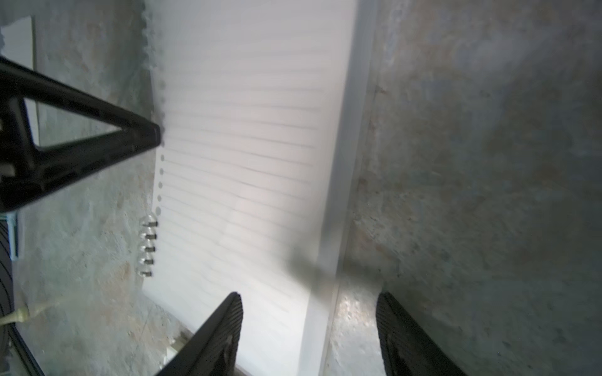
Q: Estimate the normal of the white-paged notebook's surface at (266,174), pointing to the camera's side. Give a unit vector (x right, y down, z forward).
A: [-0.46, 0.09, -0.89]
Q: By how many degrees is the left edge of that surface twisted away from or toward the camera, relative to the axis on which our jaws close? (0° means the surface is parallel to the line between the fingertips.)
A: 26° away
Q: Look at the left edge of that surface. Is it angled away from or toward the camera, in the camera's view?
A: Away
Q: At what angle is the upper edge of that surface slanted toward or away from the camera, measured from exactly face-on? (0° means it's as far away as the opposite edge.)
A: 3° toward
